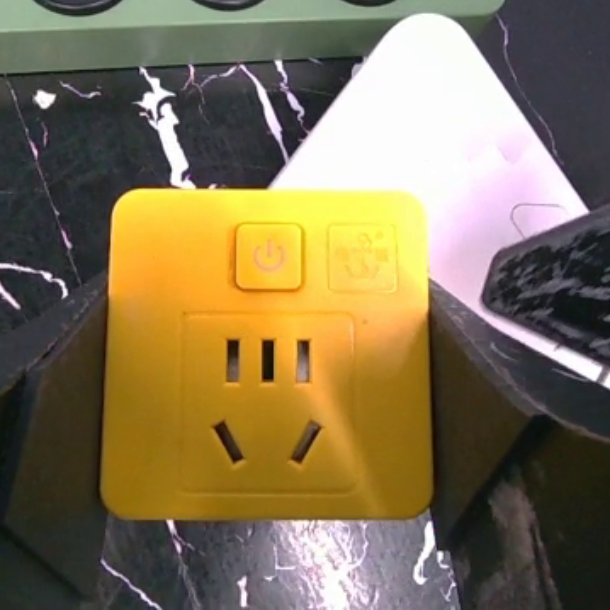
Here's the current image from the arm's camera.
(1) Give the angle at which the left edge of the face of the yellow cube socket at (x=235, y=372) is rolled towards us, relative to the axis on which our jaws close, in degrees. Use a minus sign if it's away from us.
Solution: 2
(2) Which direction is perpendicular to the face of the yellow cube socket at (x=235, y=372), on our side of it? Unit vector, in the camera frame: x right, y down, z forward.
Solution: [0.07, -0.04, -1.00]
